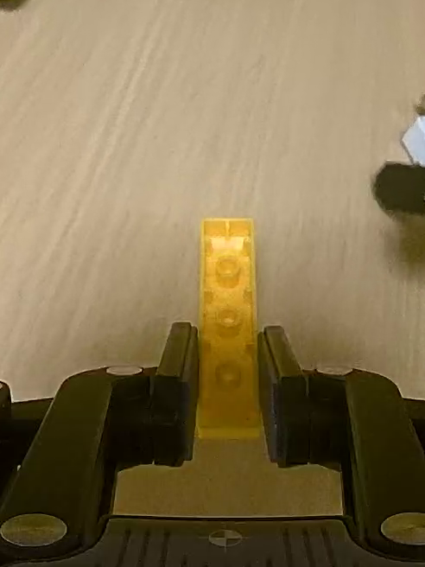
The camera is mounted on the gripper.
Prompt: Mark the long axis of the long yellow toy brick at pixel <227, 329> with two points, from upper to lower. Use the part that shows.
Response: <224, 218> and <230, 438>

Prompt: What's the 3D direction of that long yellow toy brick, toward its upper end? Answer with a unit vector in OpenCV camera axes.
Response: [-0.01, -0.88, 0.48]

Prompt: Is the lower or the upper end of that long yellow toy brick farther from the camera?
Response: upper

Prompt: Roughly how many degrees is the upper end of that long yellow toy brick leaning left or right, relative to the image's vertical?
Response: left by 2°

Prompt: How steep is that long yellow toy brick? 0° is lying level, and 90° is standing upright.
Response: 3°

